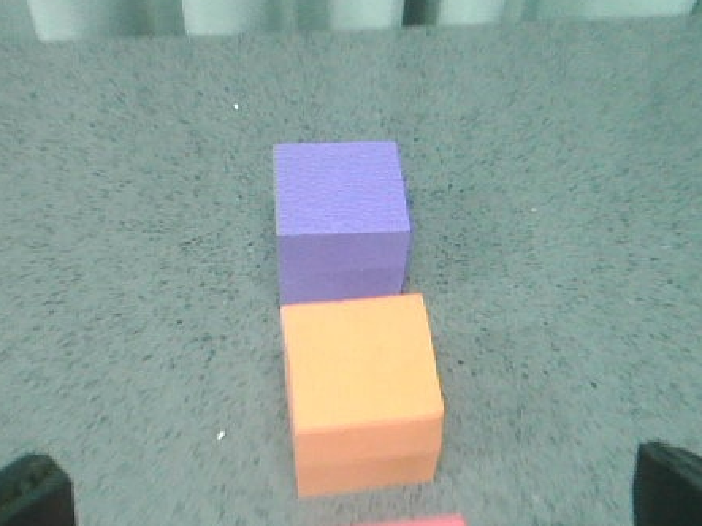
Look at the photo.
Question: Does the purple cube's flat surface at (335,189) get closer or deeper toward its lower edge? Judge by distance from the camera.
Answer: closer

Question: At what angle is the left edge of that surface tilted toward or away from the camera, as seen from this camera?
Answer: 2° toward

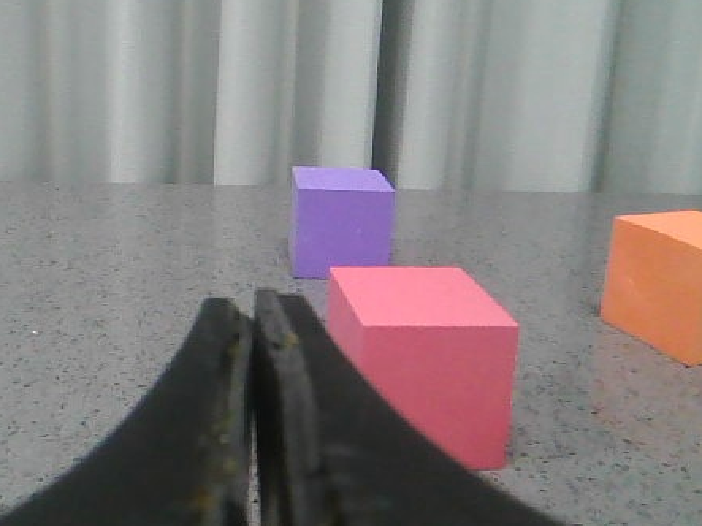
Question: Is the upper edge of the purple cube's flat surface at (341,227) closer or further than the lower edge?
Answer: closer

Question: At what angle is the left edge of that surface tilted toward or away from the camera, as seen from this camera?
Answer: 8° toward

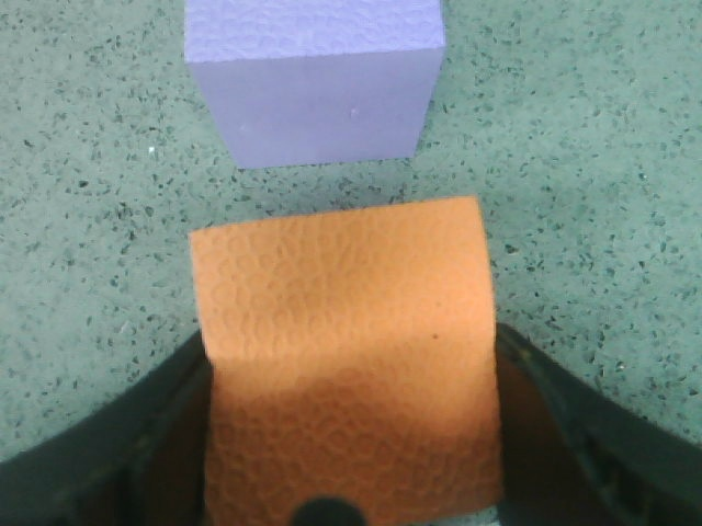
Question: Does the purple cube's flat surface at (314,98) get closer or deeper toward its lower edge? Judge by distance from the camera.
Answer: deeper

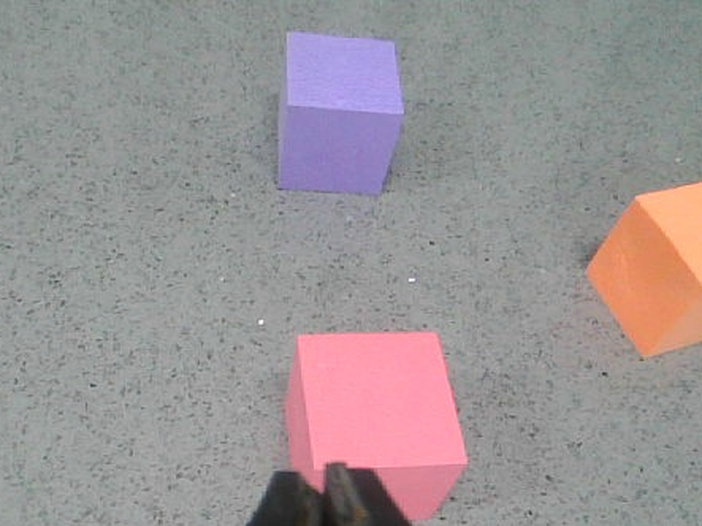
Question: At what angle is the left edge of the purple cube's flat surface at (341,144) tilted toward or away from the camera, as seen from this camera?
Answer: 4° toward

